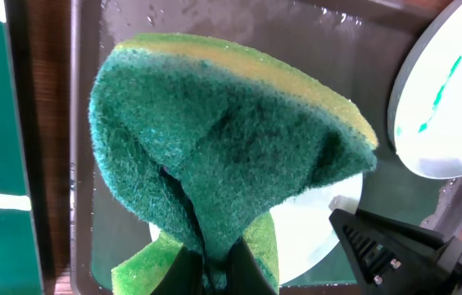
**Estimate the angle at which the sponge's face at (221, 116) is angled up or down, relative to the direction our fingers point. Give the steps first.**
Normal (right, down, forward): (0.01, 0.44, -0.90)
Fingers: (-0.05, -0.44, 0.90)
Result: 0 degrees

